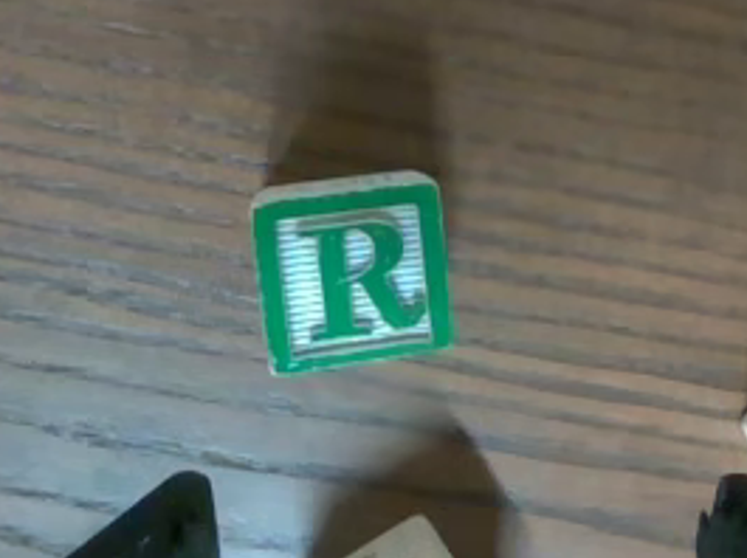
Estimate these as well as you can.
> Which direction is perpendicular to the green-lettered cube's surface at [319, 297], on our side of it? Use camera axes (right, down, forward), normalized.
(0.06, 0.18, -0.98)
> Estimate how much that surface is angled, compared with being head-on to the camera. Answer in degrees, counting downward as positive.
12
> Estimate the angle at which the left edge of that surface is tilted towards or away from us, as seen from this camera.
0°
